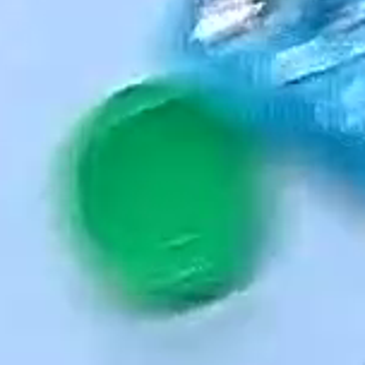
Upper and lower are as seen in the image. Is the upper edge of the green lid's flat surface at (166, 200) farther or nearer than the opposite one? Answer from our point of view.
farther
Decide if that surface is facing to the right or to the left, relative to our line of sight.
to the left
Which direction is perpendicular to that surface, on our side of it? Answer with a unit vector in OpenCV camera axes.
(-0.18, -0.29, -0.94)
